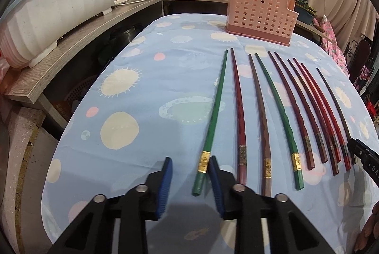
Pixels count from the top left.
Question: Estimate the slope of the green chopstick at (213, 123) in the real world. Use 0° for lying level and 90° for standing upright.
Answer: 0°

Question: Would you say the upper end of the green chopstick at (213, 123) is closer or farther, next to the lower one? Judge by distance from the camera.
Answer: Farther

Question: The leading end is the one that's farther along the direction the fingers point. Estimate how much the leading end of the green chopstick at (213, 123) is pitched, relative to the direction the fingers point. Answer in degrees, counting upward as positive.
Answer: 41

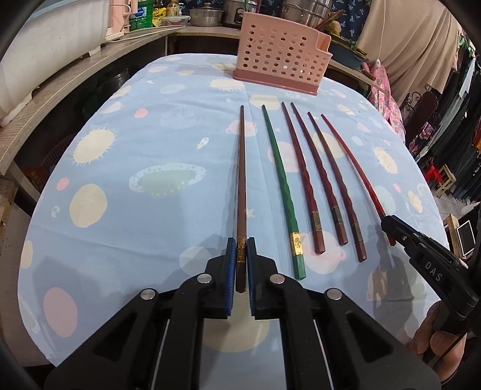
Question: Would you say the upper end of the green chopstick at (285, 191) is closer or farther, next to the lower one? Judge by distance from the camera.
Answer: Farther

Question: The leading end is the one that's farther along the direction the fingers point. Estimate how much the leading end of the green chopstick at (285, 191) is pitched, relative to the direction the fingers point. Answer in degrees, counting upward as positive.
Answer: 42

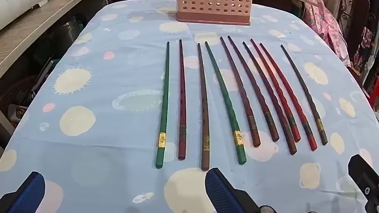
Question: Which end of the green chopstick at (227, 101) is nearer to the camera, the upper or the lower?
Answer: Lower

